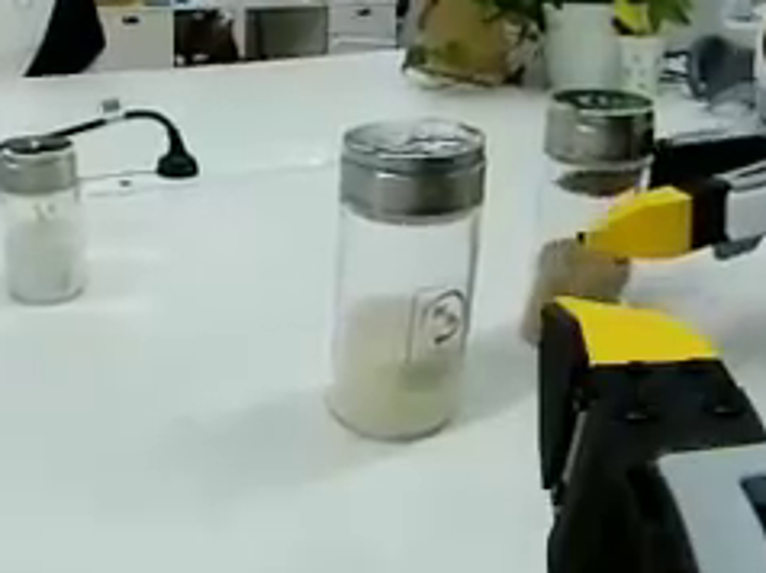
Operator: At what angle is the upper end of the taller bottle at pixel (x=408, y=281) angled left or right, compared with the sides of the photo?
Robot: Right by 3°
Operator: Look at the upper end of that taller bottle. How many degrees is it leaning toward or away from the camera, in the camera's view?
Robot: Toward the camera by 27°
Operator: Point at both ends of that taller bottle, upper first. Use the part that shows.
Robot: (x=413, y=120) and (x=394, y=440)
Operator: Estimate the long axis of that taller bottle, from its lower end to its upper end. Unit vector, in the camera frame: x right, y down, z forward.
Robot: [0.02, -0.90, -0.44]
